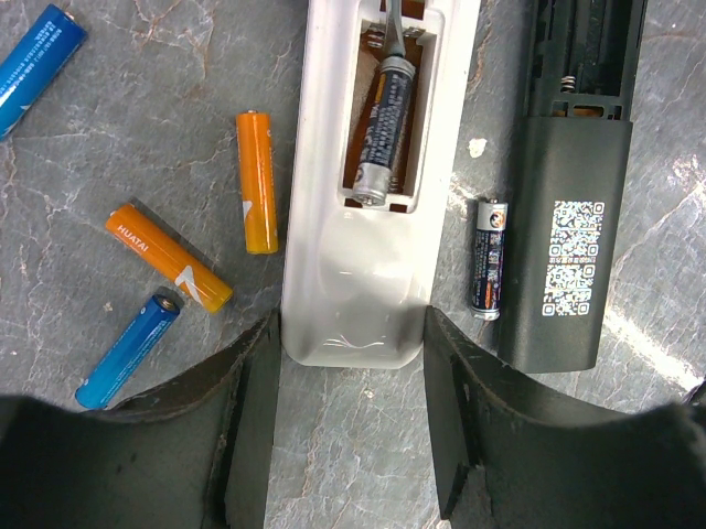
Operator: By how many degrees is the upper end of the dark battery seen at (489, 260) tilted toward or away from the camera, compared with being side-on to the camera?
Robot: 11 degrees toward
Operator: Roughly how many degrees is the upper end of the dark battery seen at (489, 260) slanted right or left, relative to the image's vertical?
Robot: 4 degrees right
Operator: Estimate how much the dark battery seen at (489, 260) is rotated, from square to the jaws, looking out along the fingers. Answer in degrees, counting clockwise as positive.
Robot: 0
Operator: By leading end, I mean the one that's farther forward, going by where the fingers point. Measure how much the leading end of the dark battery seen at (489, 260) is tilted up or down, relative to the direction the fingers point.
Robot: 52 degrees up
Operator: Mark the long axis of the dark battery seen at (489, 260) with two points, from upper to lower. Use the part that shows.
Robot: (492, 201) and (485, 320)
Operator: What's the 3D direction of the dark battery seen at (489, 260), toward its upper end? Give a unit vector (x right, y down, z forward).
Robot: x=0.00, y=-0.98, z=-0.21
